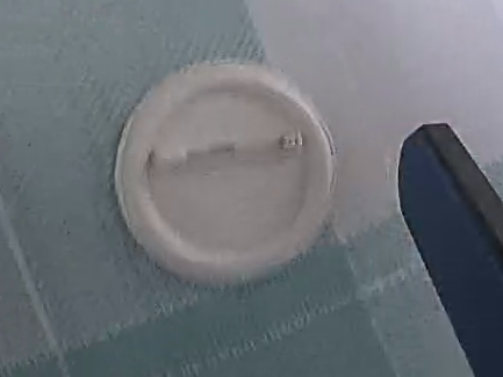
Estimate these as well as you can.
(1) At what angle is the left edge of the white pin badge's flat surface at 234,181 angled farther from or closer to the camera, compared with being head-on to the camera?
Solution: Closer by 13°.
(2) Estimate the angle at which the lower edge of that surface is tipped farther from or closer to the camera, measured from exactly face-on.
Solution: Farther by 1°.
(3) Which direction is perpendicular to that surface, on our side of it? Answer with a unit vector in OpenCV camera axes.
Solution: [0.25, 0.02, -0.97]
